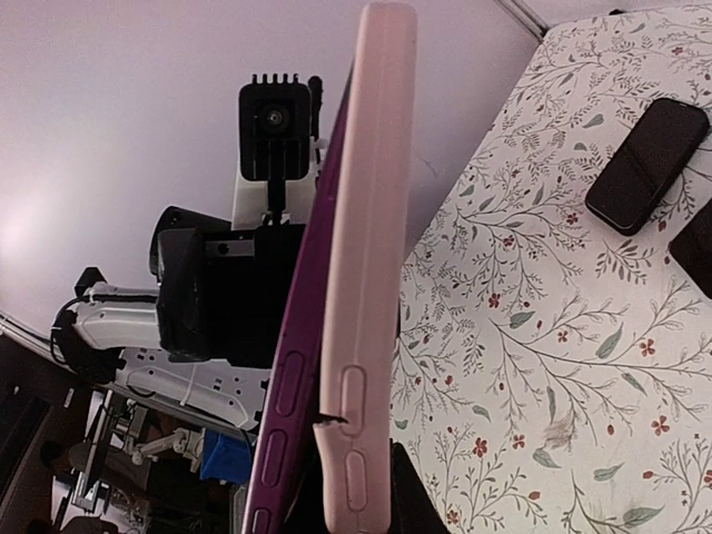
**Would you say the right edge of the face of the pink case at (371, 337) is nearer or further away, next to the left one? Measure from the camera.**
further away

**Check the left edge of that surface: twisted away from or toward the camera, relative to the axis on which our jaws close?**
toward

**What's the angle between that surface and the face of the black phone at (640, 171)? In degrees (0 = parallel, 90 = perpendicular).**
73 degrees

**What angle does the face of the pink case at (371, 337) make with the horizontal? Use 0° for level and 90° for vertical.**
75 degrees

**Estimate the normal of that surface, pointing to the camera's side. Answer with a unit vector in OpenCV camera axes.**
x=0.16, y=-0.10, z=-0.98

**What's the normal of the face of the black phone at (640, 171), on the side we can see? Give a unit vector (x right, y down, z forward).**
x=-0.82, y=-0.42, z=-0.39

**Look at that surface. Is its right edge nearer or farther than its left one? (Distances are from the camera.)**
nearer

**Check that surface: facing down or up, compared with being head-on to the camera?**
up

